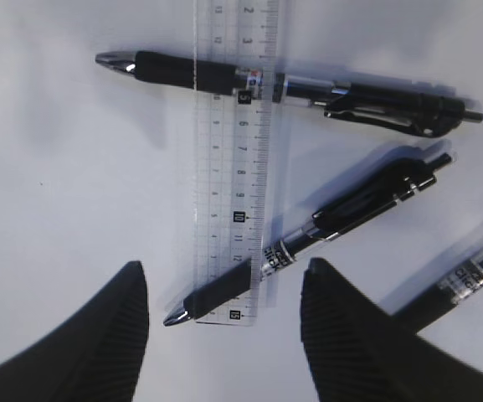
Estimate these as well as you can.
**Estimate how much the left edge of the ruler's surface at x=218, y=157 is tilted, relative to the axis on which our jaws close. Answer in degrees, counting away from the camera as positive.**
9

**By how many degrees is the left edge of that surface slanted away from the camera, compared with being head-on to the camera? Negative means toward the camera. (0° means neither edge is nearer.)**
9

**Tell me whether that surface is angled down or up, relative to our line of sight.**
down

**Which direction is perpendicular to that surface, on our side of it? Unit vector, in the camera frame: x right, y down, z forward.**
[-0.10, 0.38, -0.92]

